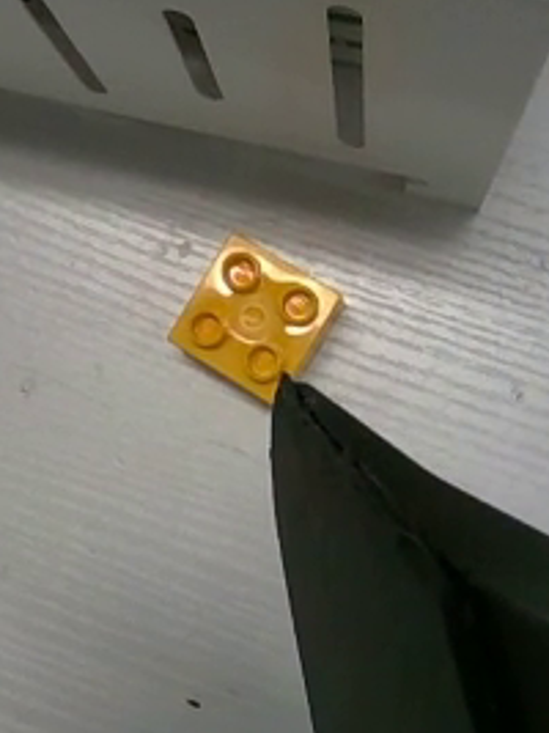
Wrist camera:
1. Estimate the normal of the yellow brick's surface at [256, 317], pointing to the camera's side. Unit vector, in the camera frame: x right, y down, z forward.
[-0.11, -0.07, -0.99]
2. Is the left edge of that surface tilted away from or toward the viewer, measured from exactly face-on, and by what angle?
away by 7°
